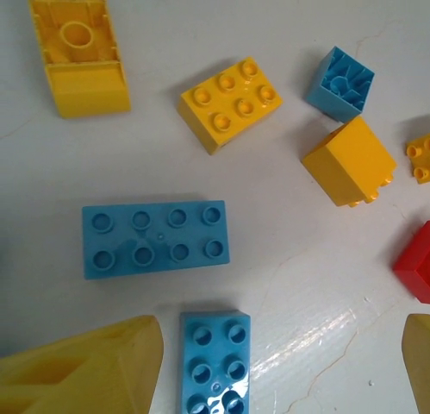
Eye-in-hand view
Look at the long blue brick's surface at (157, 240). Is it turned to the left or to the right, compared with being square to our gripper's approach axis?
right
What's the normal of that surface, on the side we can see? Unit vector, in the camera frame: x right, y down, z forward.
[0.20, -0.17, -0.96]
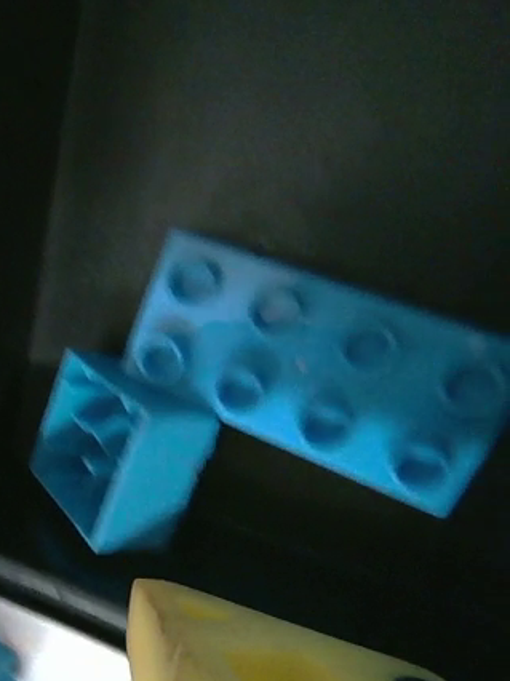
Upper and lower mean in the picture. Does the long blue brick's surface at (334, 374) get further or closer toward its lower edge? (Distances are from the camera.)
further
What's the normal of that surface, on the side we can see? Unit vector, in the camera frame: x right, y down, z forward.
[-0.13, 0.12, -0.98]
